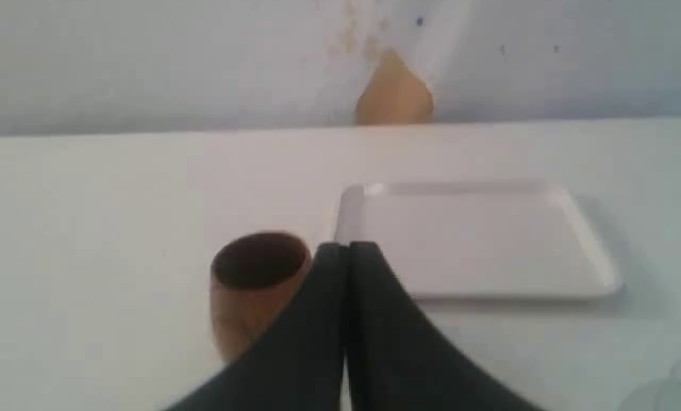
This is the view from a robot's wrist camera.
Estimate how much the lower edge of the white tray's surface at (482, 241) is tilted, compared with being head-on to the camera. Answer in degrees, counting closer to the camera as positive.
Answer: 56
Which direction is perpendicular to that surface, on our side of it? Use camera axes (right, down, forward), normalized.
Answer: [-0.06, -0.86, -0.51]
